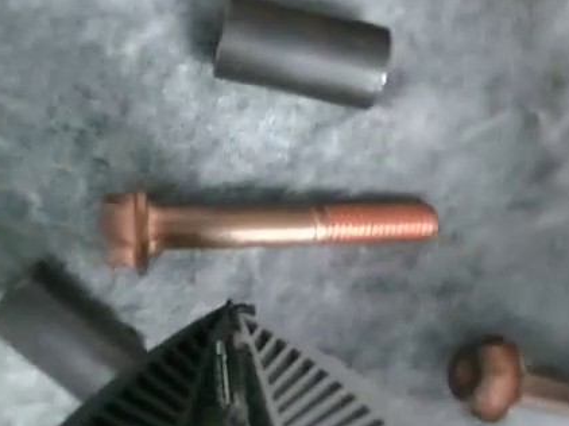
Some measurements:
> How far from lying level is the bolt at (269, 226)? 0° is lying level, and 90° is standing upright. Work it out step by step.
Ends: right (437, 219); left (101, 232)
Axis, left to right (right, down, forward): (0.99, -0.04, 0.14)
Up: (0.10, 0.17, -0.98)
Result: 3°
